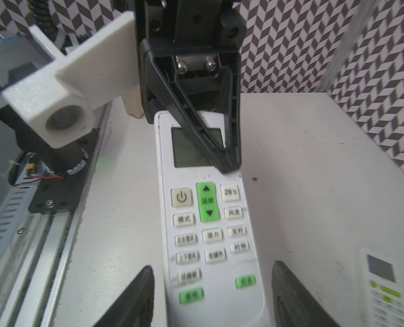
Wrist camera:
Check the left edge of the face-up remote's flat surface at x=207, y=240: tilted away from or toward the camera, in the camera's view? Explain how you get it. Normal (right, down, forward): x=0.19, y=-0.39, z=-0.90
Result: Toward
